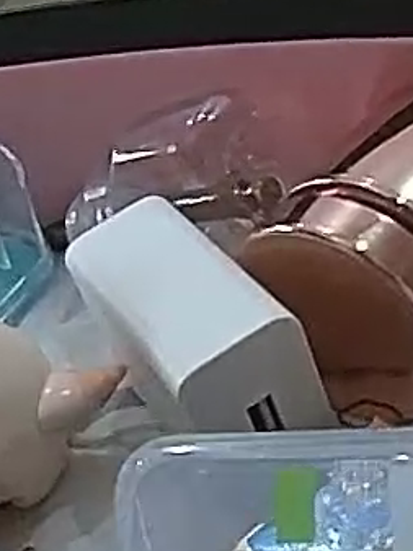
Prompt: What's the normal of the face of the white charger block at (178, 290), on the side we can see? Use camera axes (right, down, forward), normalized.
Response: x=-0.35, y=-0.71, z=-0.62

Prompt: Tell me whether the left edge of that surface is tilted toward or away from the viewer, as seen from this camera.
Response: Away

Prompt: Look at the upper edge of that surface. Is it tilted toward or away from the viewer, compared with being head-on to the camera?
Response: Away

